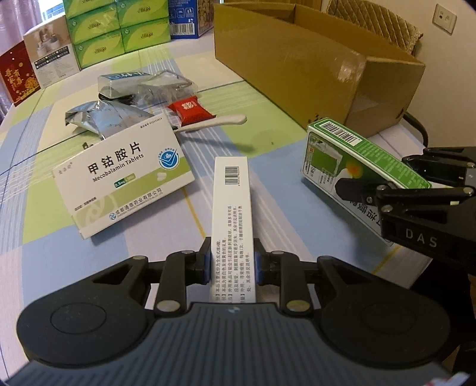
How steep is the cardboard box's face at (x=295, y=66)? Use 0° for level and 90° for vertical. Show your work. Normal (right, down, forward): [-0.87, 0.41, -0.28]
Up: [0.04, -0.56, -0.83]
Result: 88°
